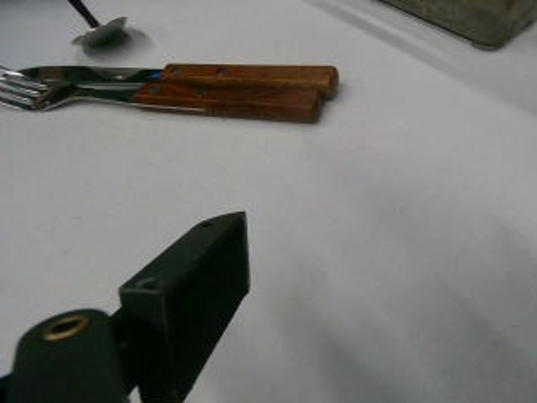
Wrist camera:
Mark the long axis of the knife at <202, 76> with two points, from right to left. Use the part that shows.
<337, 76> and <22, 76>
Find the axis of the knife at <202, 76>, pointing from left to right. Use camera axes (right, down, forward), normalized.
[0.90, 0.07, -0.43]
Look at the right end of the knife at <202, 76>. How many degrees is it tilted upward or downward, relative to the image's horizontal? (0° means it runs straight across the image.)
0 degrees
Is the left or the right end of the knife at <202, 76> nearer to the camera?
right
